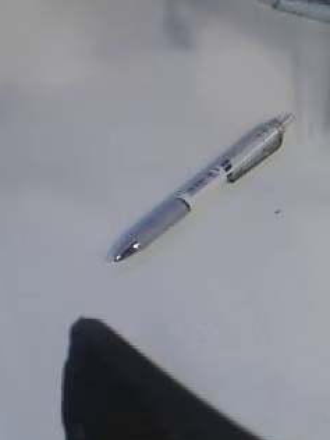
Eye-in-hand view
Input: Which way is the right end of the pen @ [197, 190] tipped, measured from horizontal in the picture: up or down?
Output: Up
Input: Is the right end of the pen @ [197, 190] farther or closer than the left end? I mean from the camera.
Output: Farther
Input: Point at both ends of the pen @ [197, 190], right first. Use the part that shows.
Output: [293, 116] and [111, 257]
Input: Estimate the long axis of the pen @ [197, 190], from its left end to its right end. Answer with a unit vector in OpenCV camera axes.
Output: [0.70, -0.59, 0.42]
